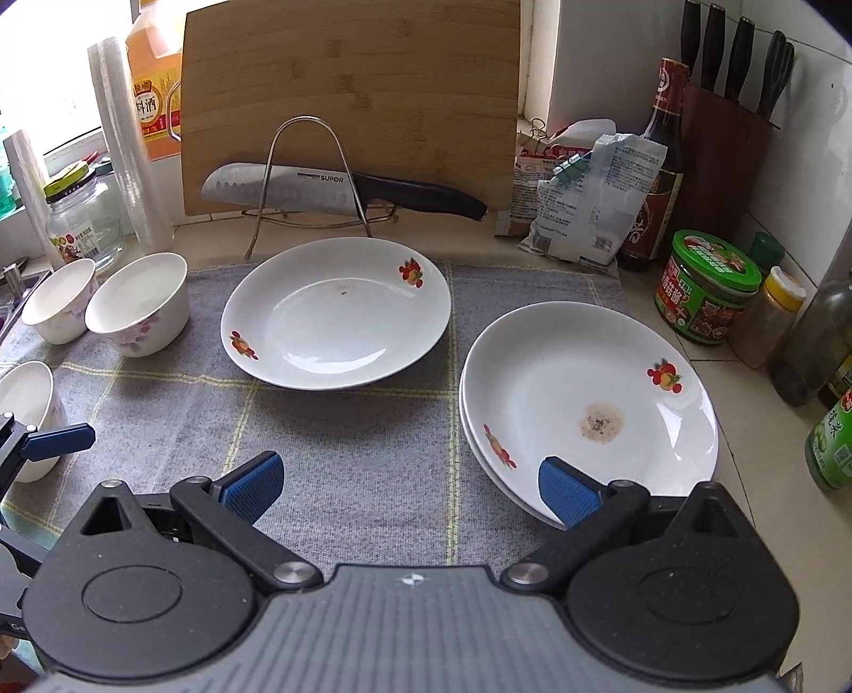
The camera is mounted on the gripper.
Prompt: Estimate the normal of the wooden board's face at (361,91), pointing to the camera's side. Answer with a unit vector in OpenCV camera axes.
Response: (0.01, 0.47, -0.88)

